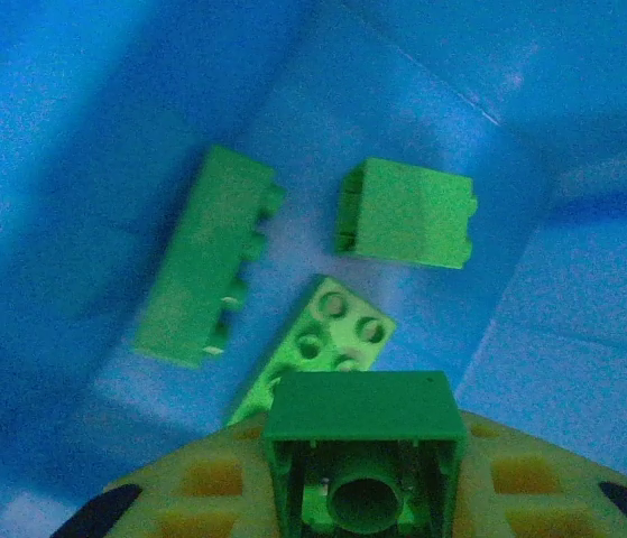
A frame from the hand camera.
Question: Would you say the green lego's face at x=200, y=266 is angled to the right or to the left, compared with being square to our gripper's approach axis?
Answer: right

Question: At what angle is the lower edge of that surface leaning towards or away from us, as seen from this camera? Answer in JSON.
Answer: {"direction": "away", "degrees": 1}

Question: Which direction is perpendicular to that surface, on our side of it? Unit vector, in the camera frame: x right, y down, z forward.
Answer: (0.21, 0.03, -0.98)

